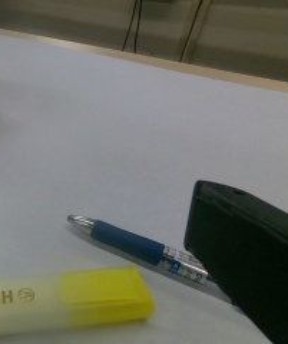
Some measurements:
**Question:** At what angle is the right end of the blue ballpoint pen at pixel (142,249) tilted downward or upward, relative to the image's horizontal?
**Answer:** down by 24°

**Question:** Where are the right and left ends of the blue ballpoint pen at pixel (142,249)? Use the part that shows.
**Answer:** (234,289) and (68,216)

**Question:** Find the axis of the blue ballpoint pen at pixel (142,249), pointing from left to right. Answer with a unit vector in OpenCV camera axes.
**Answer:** x=0.94, y=0.34, z=-0.04

